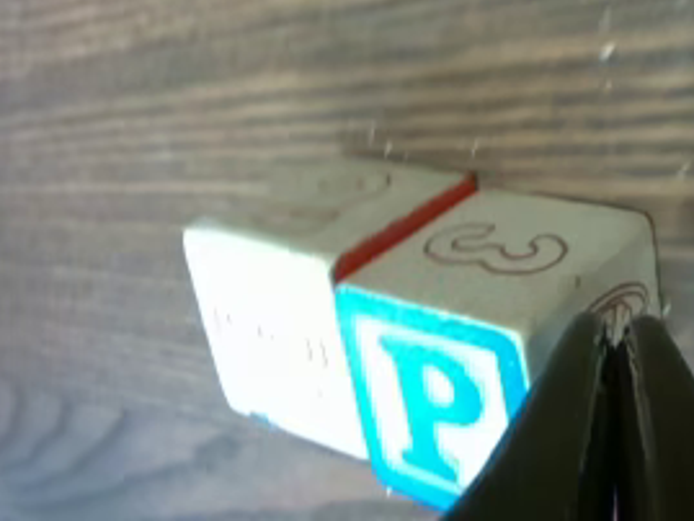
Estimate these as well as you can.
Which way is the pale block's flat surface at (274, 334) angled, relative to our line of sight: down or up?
Down.
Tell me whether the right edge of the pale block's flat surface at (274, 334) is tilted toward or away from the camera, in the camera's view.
Toward the camera.
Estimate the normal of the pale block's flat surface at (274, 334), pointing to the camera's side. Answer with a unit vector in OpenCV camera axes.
x=-0.73, y=0.39, z=-0.56
